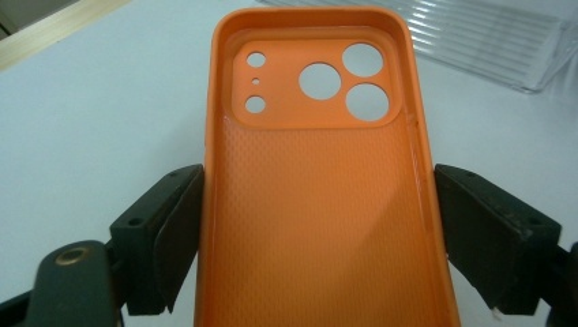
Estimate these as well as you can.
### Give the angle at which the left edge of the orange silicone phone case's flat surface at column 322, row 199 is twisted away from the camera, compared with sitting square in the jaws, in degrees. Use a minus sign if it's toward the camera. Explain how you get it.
Normal (right, down, forward): [0.00, -0.29, -0.96]
Line between the fingertips: [1.00, 0.00, 0.00]
Result: 0

